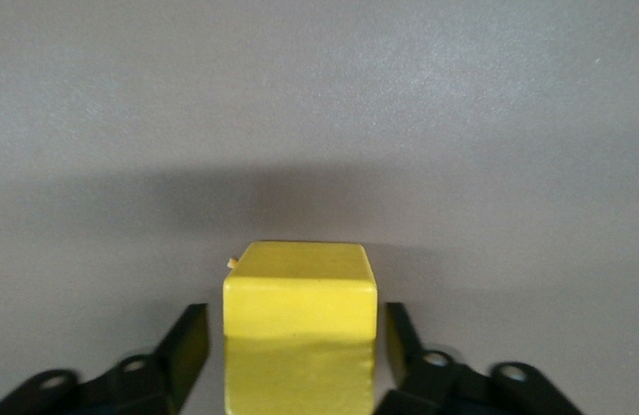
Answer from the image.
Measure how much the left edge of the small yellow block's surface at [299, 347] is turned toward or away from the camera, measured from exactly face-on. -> 7 degrees away.
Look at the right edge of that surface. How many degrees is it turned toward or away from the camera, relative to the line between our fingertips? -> 4 degrees toward.
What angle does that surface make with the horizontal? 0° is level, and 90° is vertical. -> 3 degrees.
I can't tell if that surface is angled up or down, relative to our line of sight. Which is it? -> Down.
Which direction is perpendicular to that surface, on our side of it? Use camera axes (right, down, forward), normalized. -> (-0.06, 0.14, -0.99)
